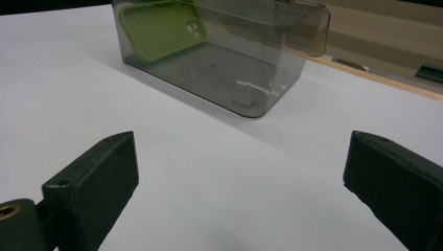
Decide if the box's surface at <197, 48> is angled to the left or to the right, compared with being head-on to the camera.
left
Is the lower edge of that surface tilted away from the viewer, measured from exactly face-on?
yes
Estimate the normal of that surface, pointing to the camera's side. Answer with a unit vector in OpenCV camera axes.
(-0.54, 0.50, -0.68)
